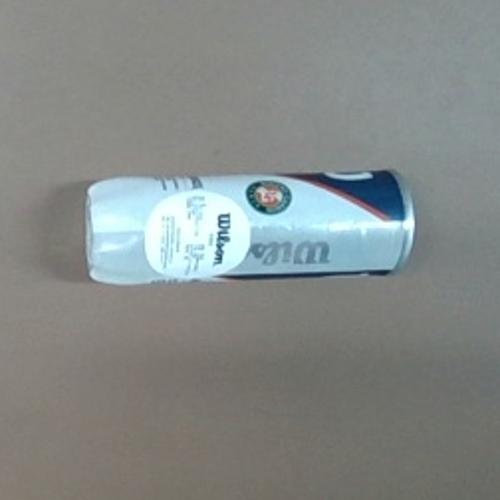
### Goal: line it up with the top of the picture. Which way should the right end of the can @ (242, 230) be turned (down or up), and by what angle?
turn it down by 2°

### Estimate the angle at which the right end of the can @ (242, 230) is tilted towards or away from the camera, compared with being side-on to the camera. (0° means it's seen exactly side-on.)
away by 15°

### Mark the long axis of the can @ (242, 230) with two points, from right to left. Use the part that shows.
(414, 224) and (87, 234)

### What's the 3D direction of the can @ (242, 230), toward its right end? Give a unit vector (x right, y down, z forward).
x=0.97, y=-0.02, z=0.26

